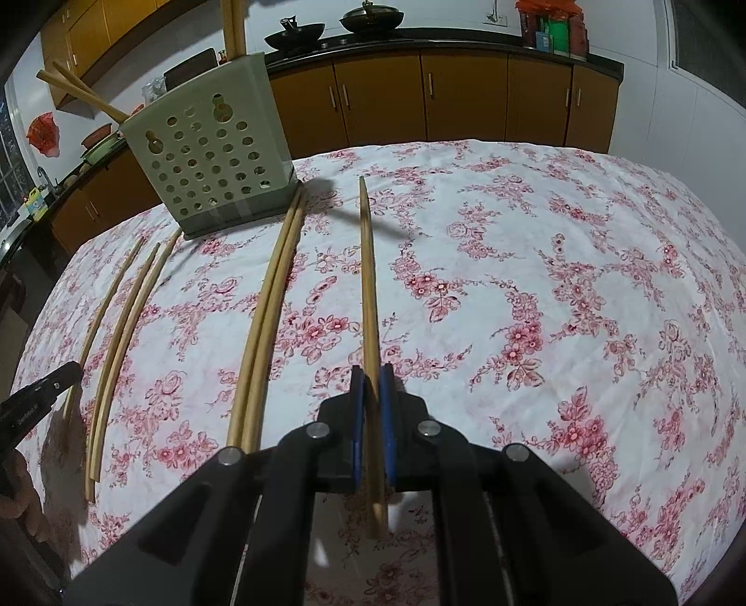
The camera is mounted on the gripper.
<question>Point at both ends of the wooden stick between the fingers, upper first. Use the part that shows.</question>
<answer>(364,177) and (378,539)</answer>
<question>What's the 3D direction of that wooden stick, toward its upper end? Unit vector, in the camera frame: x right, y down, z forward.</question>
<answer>[-0.04, -0.77, 0.64]</answer>
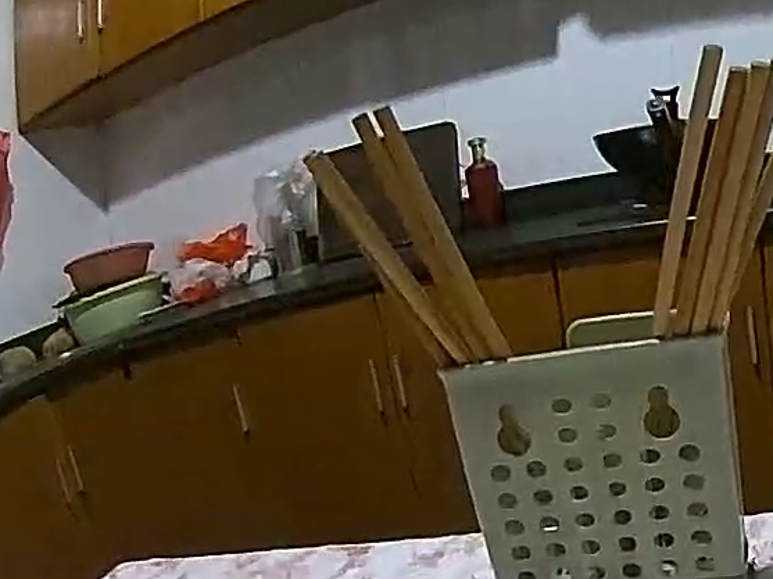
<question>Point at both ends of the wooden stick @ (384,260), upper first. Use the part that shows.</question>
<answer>(312,152) and (461,367)</answer>
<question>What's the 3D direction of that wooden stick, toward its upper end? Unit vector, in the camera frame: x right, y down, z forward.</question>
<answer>[-0.59, -0.79, -0.20]</answer>
